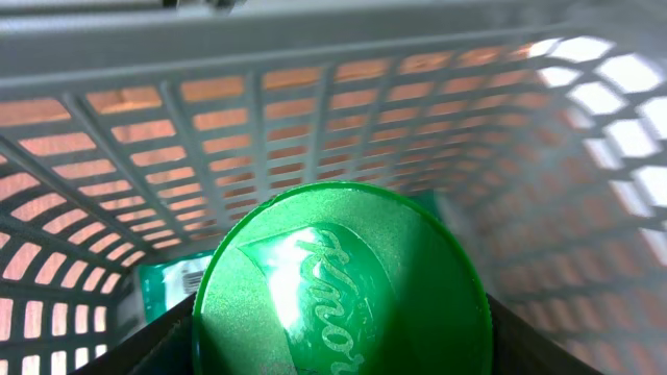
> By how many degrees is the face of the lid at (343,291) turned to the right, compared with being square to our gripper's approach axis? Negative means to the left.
-2
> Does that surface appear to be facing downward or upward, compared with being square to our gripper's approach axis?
up
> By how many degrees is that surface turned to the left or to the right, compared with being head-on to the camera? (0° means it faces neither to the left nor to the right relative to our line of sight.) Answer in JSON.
{"direction": "none", "degrees": 0}
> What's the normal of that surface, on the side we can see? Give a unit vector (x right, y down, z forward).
x=-0.03, y=-0.24, z=-0.97
